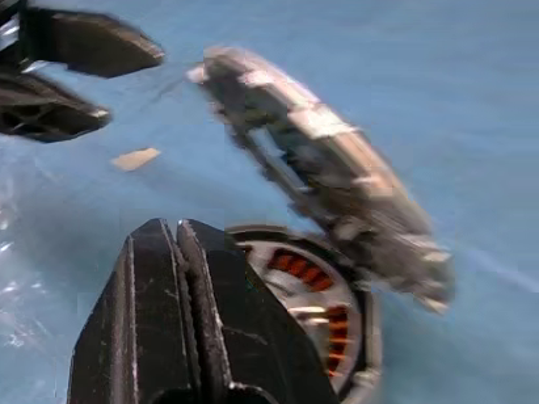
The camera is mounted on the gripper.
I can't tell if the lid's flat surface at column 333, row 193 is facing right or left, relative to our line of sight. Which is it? Left.
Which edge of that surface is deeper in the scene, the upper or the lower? The lower edge.
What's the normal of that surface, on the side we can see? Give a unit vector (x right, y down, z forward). (-0.74, 0.62, -0.26)
